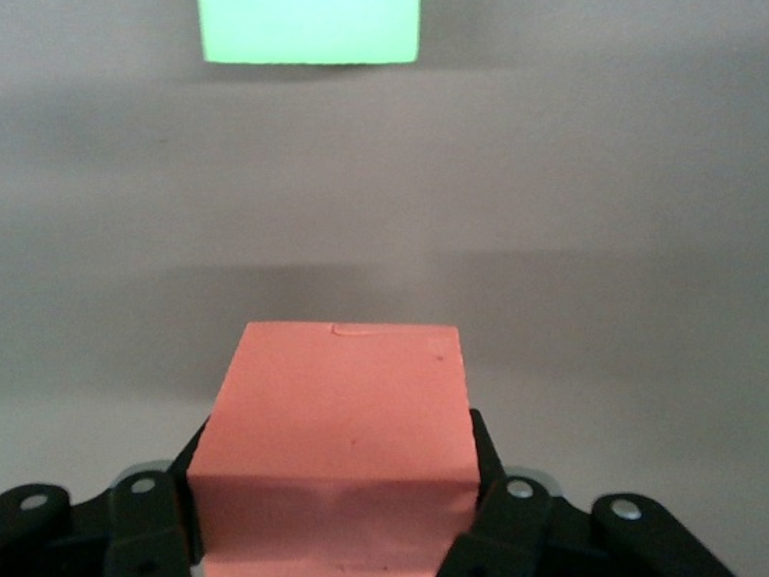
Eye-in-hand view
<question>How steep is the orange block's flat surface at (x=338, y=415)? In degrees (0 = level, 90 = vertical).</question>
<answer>90°</answer>
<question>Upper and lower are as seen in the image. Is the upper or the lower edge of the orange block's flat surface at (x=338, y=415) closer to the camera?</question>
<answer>the lower edge</answer>
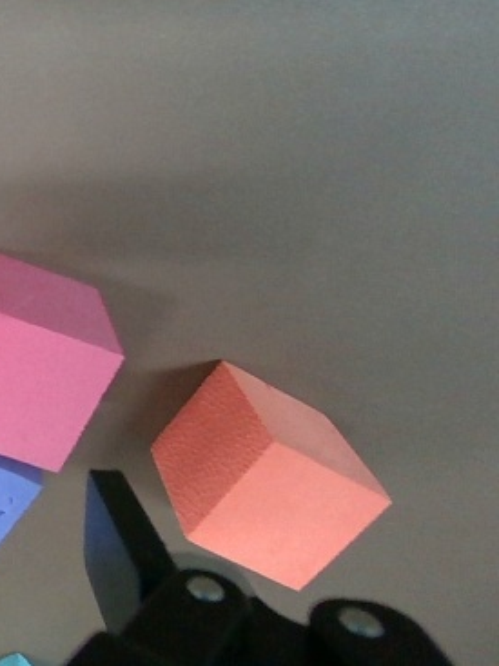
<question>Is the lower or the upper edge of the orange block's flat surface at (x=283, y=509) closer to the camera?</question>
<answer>the upper edge</answer>
